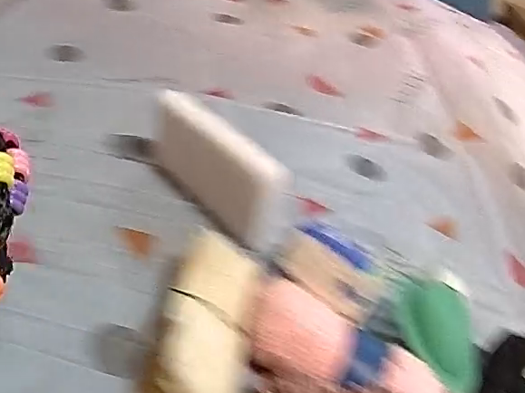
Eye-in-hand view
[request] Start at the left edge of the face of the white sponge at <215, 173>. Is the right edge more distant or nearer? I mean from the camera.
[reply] nearer
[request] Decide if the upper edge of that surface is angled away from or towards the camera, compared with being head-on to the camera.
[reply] towards
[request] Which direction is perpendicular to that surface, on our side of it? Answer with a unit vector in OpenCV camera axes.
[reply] x=-0.66, y=0.35, z=-0.66
